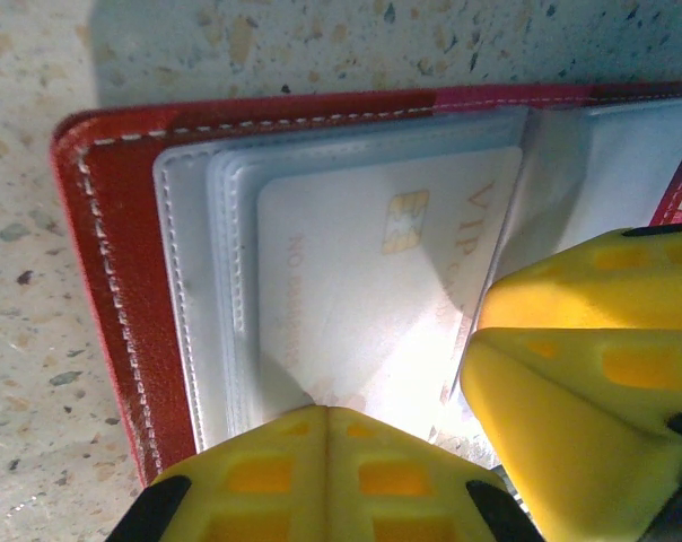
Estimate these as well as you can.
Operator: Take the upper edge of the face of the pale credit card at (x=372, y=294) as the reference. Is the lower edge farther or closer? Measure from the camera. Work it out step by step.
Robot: Normal (right, down, forward): x=0.51, y=0.49, z=-0.71
Result: farther
